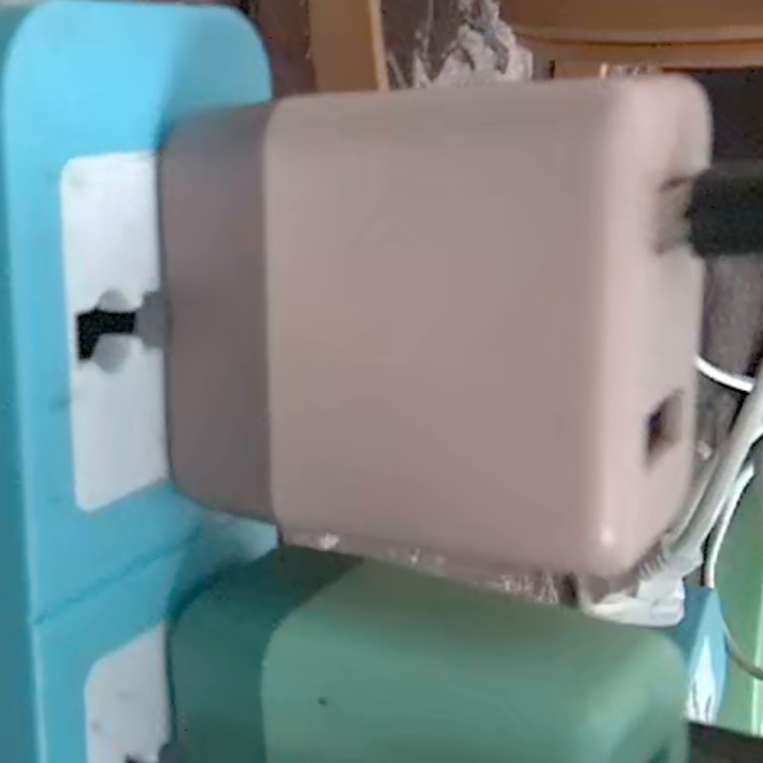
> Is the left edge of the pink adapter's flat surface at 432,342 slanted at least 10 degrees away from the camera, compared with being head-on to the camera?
yes
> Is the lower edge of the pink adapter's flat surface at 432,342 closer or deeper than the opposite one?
deeper
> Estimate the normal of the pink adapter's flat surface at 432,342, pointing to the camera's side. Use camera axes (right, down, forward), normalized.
(-0.37, 0.19, -0.91)
